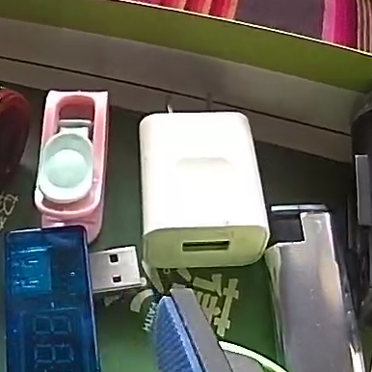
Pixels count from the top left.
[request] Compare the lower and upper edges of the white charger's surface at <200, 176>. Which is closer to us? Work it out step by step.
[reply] Normal (right, down, forward): x=0.08, y=-0.58, z=-0.81
Result: Lower.
